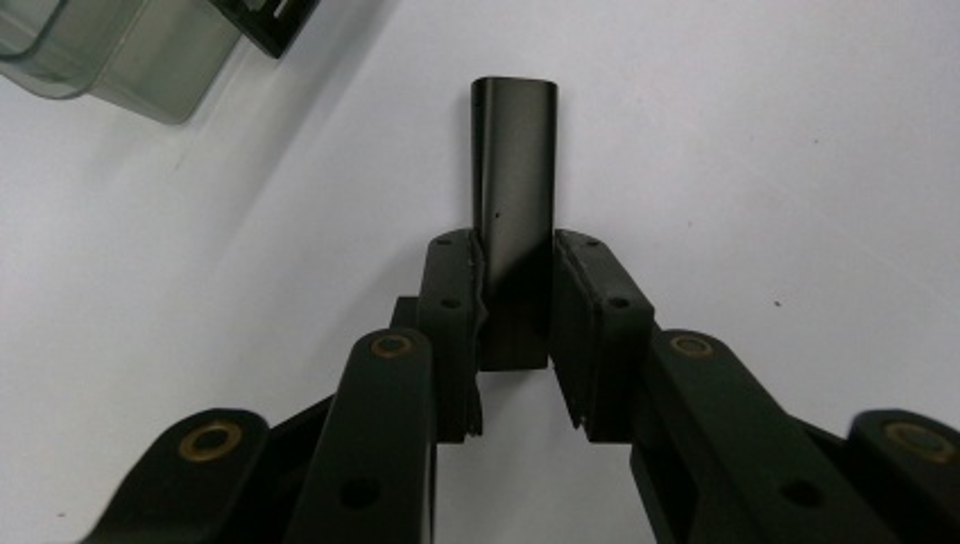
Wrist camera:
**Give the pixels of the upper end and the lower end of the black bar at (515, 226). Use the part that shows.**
(507, 77) and (523, 368)

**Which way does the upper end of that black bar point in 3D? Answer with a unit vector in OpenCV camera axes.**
[-0.06, -0.99, -0.12]

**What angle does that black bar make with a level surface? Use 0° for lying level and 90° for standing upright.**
4°.

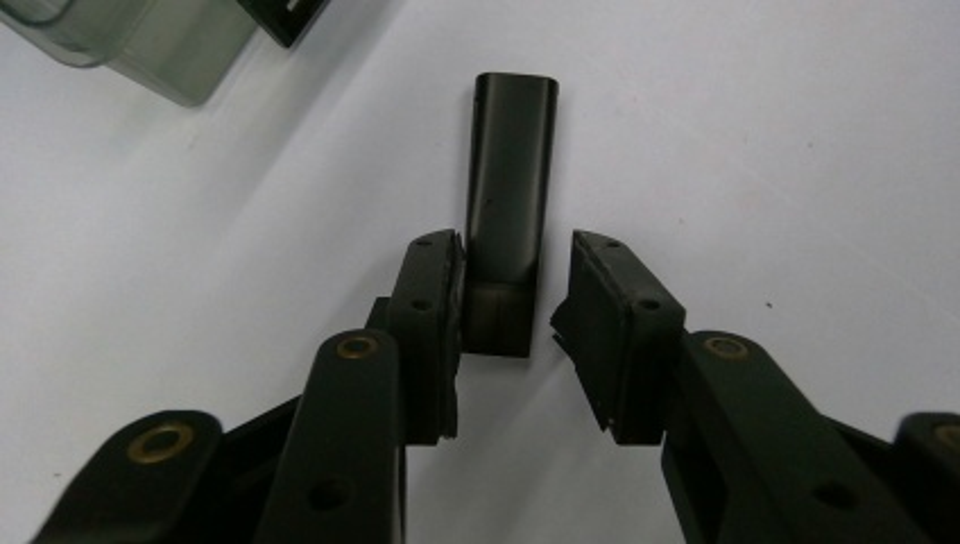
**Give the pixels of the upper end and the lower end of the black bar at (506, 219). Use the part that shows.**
(516, 75) and (496, 355)

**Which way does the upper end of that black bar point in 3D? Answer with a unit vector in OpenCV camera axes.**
[0.07, -1.00, -0.04]

